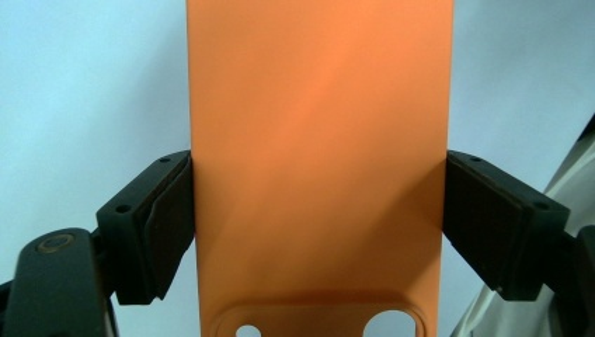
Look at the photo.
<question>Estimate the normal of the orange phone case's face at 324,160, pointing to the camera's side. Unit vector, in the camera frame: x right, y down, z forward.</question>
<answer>[0.03, 0.11, -0.99]</answer>
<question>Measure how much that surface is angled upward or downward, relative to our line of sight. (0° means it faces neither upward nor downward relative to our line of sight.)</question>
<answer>5 degrees down</answer>
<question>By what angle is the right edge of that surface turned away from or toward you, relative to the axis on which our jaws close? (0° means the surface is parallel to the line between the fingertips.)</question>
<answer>1 degree away</answer>
